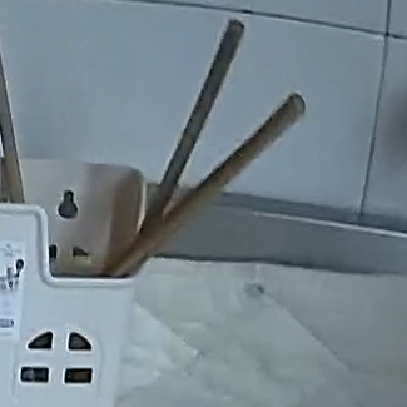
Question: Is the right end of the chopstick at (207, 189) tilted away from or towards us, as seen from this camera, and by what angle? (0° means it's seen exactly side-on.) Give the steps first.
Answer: Ends: right (303, 99); left (108, 277)
Axis, left to right (right, down, forward): x=0.65, y=-0.55, z=-0.53
Result: 32° towards us.

